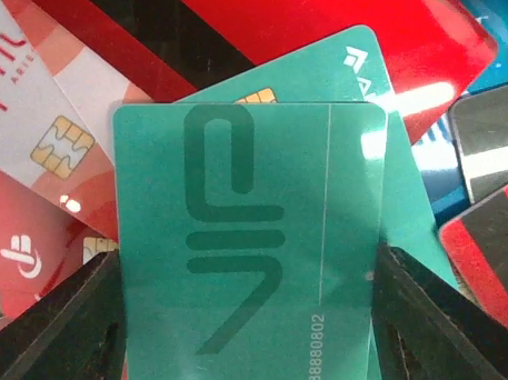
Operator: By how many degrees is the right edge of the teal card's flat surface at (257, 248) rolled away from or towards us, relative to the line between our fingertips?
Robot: Away from us by 1 degree.
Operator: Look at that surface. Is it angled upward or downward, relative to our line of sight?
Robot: Downward.
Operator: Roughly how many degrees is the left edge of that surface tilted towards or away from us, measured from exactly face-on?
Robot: Towards us by 2 degrees.
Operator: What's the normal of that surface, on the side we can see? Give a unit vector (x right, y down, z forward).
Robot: [0.03, 0.34, -0.94]
